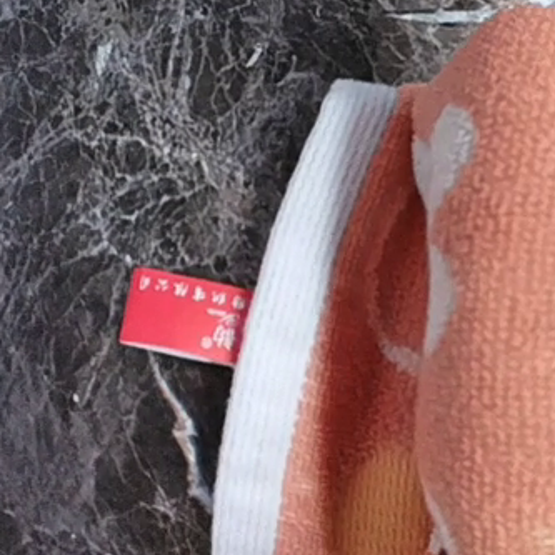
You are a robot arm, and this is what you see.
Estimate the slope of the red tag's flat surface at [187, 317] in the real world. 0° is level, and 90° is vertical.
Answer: 6 degrees.
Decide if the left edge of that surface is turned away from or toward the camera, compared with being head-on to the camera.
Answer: Away.
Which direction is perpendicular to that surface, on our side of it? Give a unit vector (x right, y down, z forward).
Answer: x=-0.13, y=-0.03, z=-0.99
